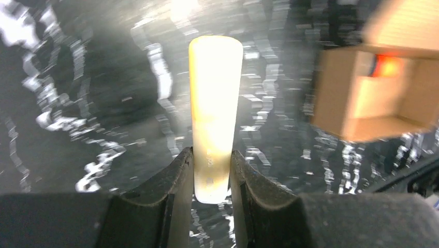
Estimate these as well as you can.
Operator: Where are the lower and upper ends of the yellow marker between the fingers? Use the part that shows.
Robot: 210,203 and 216,35
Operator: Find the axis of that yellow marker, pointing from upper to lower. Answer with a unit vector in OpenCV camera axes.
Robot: [-0.05, 0.84, 0.54]
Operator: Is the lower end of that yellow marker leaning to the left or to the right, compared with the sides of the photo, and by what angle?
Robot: To the left by 2°
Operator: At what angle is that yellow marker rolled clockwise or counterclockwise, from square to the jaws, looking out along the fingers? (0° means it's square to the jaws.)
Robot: Clockwise by 2°
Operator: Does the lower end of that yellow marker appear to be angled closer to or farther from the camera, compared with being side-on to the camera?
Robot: Farther from the camera
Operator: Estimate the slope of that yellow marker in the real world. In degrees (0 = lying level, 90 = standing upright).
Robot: 13°
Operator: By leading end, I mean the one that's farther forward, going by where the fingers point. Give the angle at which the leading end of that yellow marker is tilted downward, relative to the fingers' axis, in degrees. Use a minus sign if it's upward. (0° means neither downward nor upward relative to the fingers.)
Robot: -73
